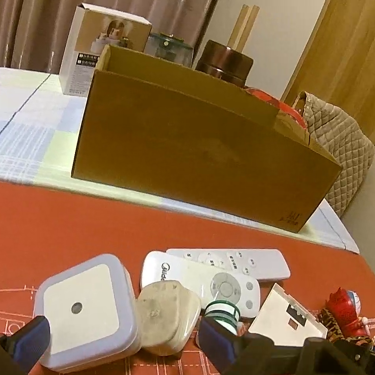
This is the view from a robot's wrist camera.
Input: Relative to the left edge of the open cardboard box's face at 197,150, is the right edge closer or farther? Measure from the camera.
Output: Farther.
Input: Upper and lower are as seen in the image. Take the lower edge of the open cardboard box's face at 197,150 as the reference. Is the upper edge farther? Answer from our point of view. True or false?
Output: False.
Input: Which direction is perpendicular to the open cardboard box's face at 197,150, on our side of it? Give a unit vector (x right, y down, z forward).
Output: x=0.16, y=0.59, z=-0.79
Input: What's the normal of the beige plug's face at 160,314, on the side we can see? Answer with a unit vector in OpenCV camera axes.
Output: x=-0.43, y=-0.67, z=-0.60
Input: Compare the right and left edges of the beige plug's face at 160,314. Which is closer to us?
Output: The right edge.
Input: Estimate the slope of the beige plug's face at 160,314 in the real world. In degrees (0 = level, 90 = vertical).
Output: 50°.
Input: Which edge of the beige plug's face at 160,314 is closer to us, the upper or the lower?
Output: The lower edge.
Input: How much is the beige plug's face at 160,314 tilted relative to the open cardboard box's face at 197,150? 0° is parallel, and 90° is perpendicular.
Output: 90°.
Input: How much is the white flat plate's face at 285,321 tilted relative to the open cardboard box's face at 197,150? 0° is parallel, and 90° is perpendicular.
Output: 88°.
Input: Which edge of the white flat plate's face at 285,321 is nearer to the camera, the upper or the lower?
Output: The lower edge.
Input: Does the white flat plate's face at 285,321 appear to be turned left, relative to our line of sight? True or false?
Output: False.
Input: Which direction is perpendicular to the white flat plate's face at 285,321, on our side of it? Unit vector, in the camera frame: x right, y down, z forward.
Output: x=0.39, y=-0.79, z=-0.47
